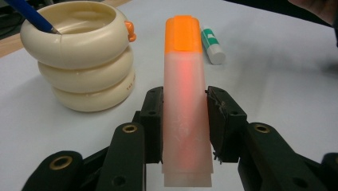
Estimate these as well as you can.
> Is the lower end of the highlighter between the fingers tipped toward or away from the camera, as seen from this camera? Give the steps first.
Ends: lower (186, 186); upper (182, 15)
Axis, upper to lower (right, down, forward): [-0.01, 0.95, -0.32]
Result: toward
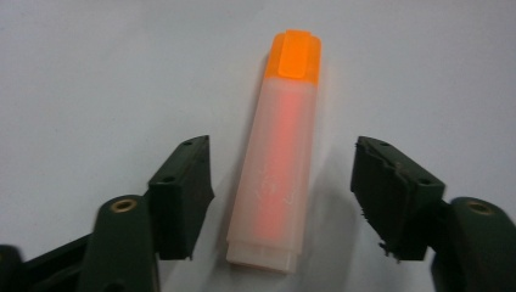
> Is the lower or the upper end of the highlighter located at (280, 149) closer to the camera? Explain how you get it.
Ends: lower (261, 269); upper (299, 30)
Axis, upper to lower (right, down, forward): [-0.18, 0.86, -0.48]
Result: lower
